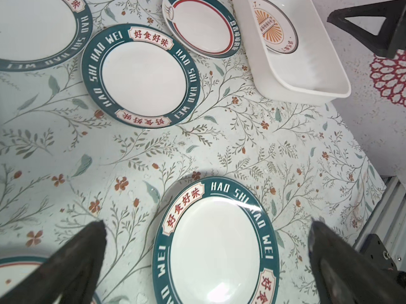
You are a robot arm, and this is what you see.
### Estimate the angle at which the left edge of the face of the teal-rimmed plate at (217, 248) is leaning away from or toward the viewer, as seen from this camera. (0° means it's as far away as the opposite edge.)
toward by 28 degrees

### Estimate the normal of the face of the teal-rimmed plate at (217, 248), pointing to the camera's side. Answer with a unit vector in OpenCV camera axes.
x=0.41, y=-0.25, z=-0.88

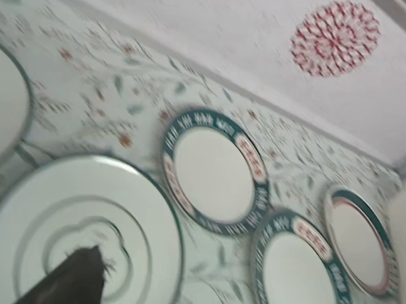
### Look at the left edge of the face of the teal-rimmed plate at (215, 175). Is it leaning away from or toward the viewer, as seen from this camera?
toward

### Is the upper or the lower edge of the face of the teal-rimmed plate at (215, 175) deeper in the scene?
upper

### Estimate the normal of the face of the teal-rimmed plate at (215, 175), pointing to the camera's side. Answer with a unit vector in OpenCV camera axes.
x=0.52, y=-0.46, z=-0.72

